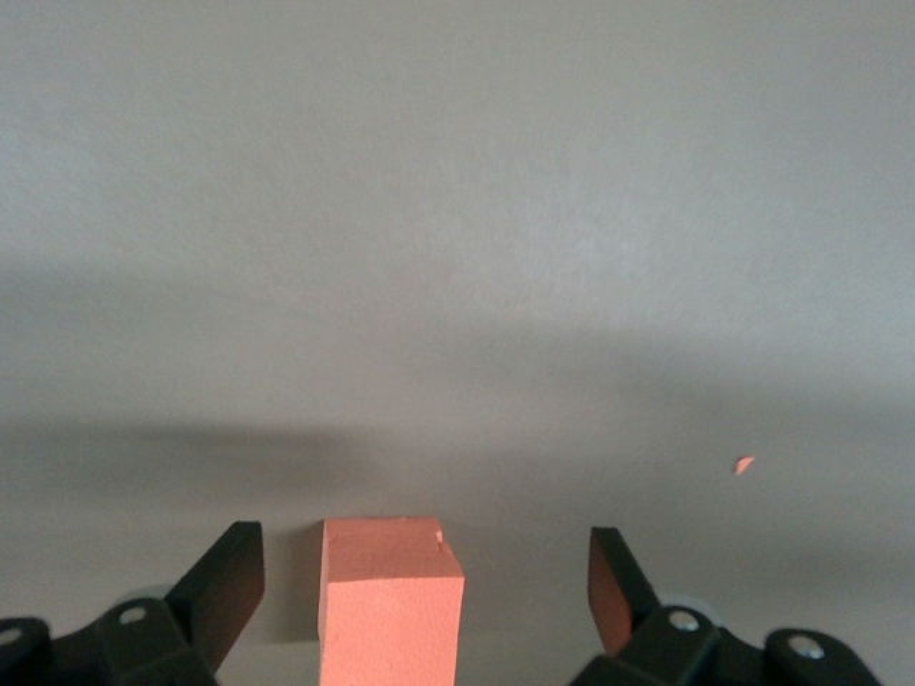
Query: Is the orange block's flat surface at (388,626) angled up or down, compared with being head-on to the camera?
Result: down
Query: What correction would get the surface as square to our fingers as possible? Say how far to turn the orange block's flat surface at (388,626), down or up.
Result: 0°
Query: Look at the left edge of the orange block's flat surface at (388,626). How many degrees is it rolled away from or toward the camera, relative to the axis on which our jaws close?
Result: toward by 13°
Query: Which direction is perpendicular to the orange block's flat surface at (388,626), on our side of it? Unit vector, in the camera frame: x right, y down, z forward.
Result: (0.22, 0.08, -0.97)
